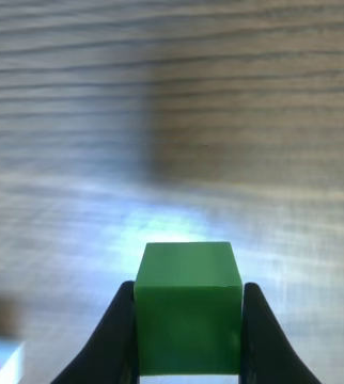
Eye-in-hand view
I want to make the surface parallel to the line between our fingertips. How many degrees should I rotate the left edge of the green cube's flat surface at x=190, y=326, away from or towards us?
Turn it 2° away from us
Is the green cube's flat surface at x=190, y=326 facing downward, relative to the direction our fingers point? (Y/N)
N
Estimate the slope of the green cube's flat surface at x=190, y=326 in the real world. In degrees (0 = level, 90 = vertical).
4°
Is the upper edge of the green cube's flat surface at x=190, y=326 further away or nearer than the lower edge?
Nearer
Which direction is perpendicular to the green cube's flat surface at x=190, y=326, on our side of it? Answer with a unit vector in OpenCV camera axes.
x=-0.02, y=0.11, z=-0.99
